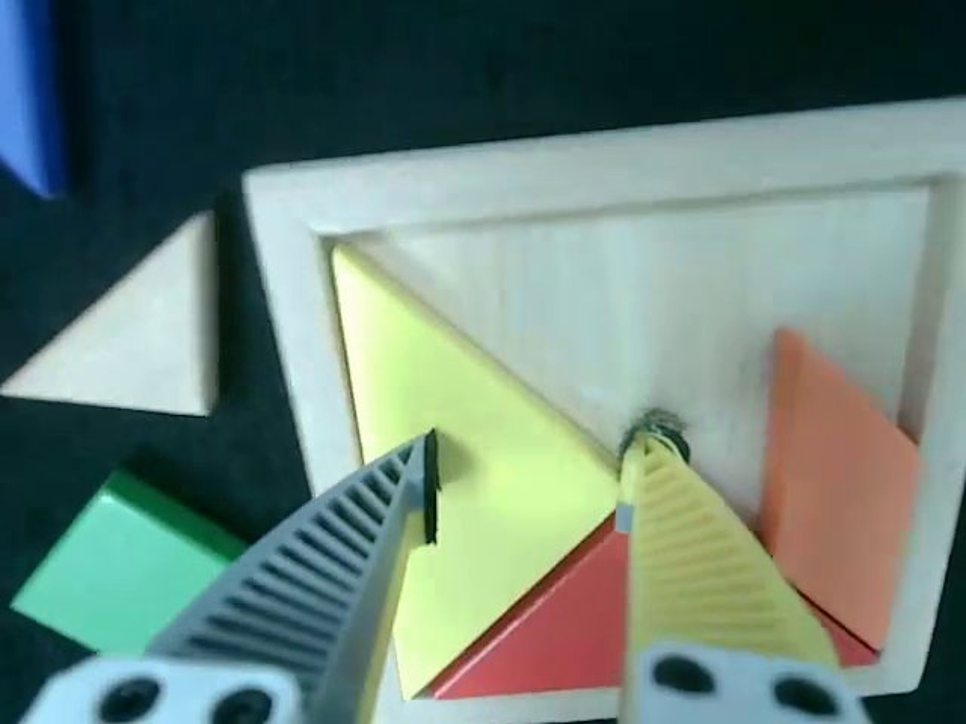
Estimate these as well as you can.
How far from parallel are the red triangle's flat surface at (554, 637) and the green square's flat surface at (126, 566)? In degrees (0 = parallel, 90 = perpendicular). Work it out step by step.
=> Normal (right, down, forward): x=0.02, y=0.41, z=-0.91
Other normal: x=0.07, y=0.43, z=-0.90
Result: 3°
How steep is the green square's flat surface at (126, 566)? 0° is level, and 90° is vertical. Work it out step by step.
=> Normal (right, down, forward): x=0.07, y=0.43, z=-0.90
Up: x=0.01, y=0.38, z=-0.92
Result: 4°
